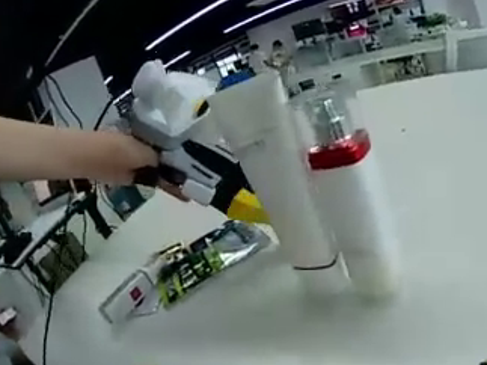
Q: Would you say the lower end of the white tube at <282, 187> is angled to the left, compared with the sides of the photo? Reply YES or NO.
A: NO
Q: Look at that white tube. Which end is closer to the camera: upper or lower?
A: upper
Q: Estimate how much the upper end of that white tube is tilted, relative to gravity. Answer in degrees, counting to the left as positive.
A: -1
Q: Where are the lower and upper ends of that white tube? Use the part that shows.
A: <326, 293> and <240, 81>
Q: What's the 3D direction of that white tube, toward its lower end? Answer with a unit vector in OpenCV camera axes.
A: (0.40, 0.89, 0.21)
